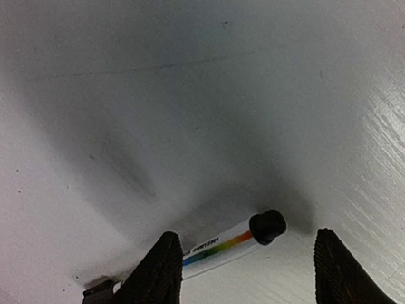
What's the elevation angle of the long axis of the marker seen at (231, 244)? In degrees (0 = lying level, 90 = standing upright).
2°
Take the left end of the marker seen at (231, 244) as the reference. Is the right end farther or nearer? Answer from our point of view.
nearer
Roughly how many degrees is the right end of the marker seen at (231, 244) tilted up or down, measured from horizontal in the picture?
up by 26°
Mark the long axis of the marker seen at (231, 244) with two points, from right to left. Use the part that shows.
(283, 217) and (178, 269)
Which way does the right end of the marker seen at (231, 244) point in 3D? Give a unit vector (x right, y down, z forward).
x=0.65, y=-0.51, z=-0.57
